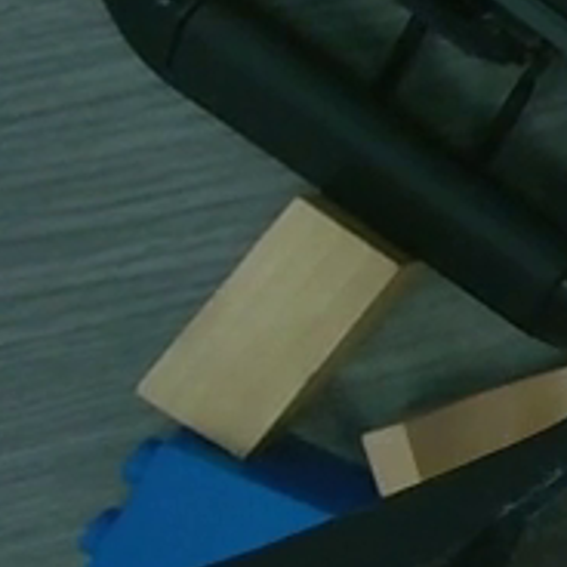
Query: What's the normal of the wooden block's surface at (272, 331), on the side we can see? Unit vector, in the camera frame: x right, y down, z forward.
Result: x=-0.41, y=0.07, z=-0.91
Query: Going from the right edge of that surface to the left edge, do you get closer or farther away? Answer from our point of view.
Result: Farther away
